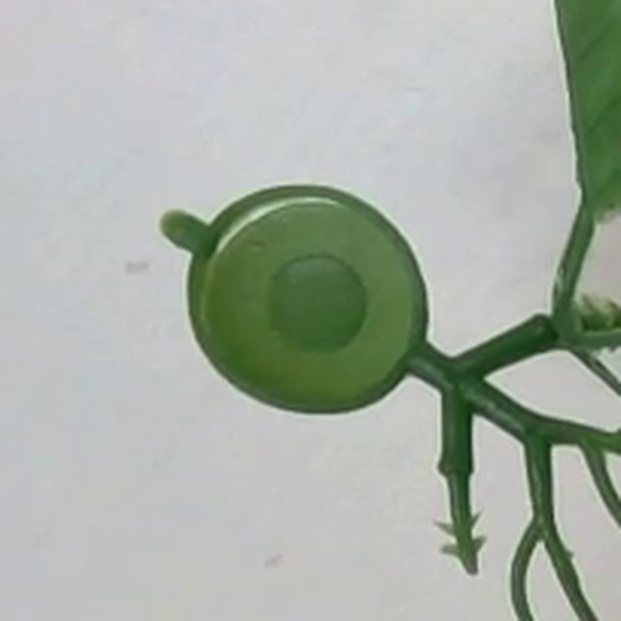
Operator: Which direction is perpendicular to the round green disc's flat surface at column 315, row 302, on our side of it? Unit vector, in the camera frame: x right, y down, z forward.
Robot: x=-0.16, y=0.11, z=-0.98
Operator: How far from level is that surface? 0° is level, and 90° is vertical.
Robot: 30 degrees
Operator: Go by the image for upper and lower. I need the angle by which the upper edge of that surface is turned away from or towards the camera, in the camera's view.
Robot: 6 degrees towards
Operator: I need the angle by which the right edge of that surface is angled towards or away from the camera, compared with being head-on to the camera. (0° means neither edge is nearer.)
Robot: 9 degrees towards
